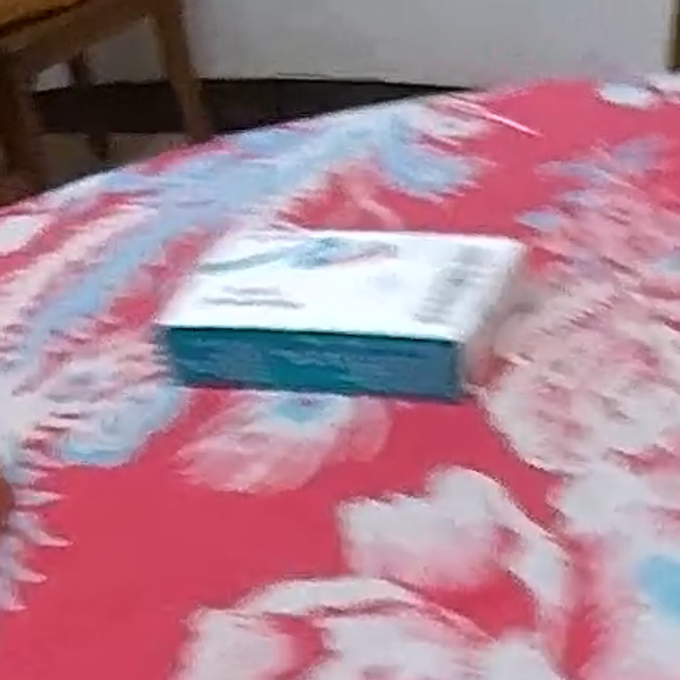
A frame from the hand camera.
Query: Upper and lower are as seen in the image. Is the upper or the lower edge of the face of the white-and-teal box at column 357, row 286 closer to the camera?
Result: Lower.
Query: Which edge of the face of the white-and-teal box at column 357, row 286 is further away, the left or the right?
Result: Left.
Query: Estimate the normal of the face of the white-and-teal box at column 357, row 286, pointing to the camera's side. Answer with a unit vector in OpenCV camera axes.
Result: (-0.18, -0.81, -0.55)
